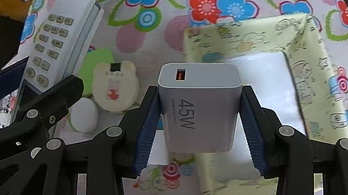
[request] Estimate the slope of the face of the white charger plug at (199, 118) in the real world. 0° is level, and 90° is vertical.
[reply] 44 degrees
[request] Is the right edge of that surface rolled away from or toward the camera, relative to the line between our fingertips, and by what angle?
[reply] toward the camera by 1 degree
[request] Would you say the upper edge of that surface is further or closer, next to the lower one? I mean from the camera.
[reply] closer
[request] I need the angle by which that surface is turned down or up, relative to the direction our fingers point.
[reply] down by 3 degrees
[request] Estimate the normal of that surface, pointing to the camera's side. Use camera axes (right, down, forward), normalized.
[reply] x=-0.13, y=0.56, z=-0.82
